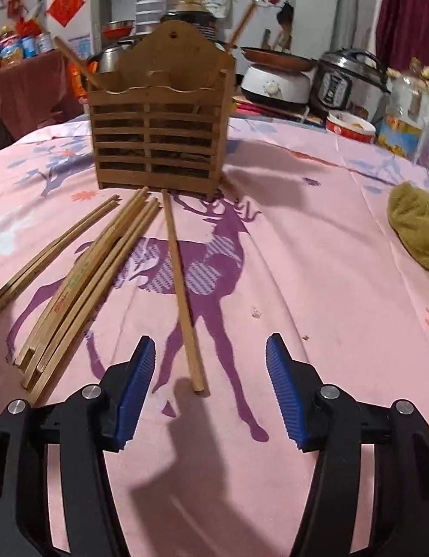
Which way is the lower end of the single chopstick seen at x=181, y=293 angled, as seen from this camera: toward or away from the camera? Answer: Toward the camera
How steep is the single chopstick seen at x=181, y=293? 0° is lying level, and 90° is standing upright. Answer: 0 deg
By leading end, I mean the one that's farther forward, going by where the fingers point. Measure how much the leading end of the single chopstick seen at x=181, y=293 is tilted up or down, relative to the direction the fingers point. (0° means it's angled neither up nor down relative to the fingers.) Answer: 33 deg up
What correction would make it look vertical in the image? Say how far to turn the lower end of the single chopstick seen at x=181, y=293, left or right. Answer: Turn it 10 deg left
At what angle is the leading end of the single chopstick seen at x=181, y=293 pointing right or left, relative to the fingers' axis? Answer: 14 deg left
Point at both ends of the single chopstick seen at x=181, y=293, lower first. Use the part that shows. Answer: x=202, y=396 and x=165, y=189
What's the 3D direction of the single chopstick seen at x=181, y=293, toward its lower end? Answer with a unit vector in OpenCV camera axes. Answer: [0.22, 0.73, -0.65]
